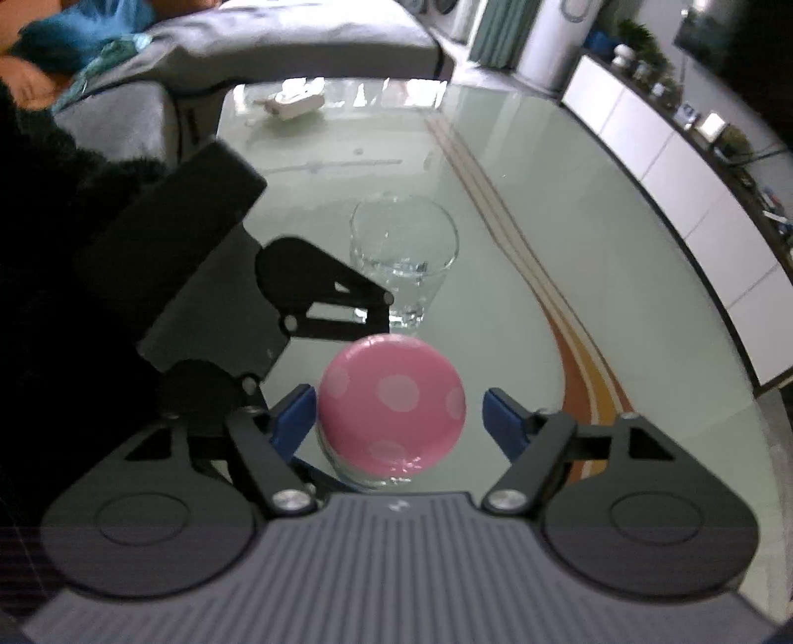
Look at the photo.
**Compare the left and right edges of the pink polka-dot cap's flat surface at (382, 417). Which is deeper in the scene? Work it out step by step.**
Normal (right, down, forward): [-0.18, 0.07, -0.98]
Result: The left edge.

